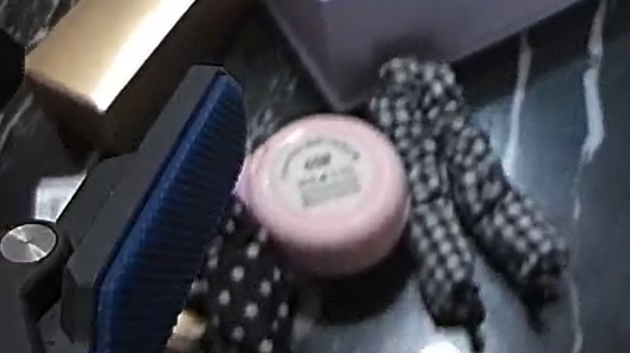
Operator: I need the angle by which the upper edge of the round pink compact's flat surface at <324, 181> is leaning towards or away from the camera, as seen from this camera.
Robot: Away by 31 degrees
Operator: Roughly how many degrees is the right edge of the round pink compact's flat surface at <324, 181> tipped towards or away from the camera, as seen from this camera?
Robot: Towards by 8 degrees
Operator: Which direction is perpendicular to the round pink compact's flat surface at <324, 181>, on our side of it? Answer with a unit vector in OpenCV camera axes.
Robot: [-0.13, -0.51, -0.85]
